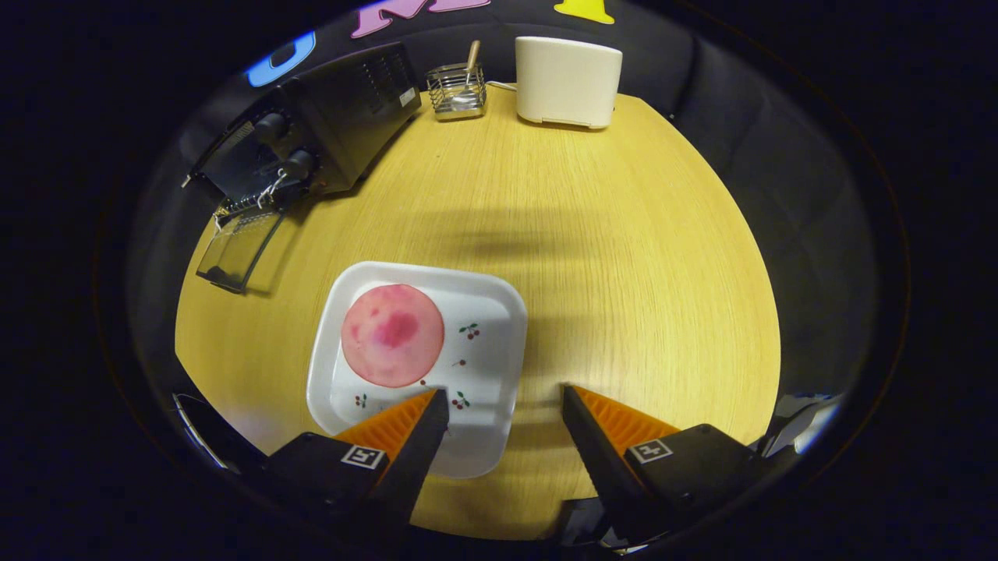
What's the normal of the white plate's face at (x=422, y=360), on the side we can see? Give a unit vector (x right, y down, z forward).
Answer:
x=-0.07, y=-0.39, z=-0.92
